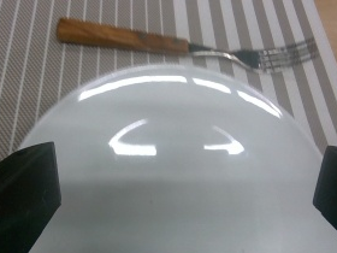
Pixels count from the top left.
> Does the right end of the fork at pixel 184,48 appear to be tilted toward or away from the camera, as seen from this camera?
Away.
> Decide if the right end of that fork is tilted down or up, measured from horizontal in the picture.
Down.
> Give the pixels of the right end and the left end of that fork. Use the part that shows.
313,68 and 56,29
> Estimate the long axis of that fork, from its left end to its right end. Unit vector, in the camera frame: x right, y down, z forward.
(0.96, 0.07, 0.27)
